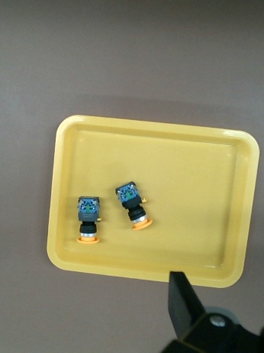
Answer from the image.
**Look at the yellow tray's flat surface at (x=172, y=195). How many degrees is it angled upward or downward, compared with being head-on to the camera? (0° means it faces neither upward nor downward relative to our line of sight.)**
down by 9 degrees

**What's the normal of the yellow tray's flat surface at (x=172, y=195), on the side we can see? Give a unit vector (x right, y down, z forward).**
x=0.03, y=0.09, z=-1.00

